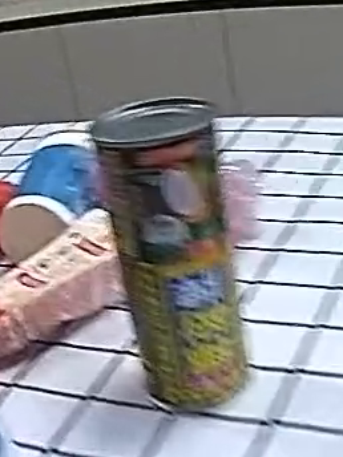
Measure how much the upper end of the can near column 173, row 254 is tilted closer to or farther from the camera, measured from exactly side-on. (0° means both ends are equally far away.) 27° closer.
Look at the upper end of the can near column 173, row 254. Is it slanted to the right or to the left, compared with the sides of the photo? Left.
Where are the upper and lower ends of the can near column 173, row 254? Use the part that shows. column 143, row 101 and column 205, row 407
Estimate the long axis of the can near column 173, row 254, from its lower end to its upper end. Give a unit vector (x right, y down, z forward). [-0.18, -0.90, -0.40]
